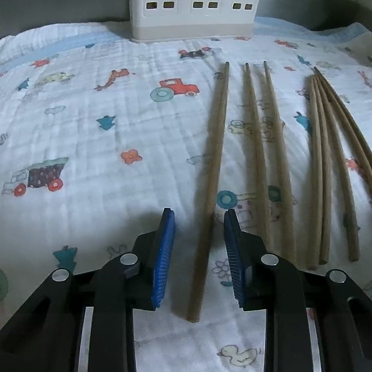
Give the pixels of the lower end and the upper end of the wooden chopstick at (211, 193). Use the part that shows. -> (192, 322) and (227, 62)
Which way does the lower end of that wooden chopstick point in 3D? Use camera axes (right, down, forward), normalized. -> (-0.18, 0.84, -0.51)
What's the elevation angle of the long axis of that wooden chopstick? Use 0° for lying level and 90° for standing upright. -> 1 deg.
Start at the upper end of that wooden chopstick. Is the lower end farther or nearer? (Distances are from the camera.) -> Nearer.
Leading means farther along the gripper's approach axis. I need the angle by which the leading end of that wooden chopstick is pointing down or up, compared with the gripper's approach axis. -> 36 deg up.
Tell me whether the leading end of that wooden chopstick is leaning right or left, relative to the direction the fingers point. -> Right.
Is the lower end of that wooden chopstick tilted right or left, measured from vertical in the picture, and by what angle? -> 8 deg left.
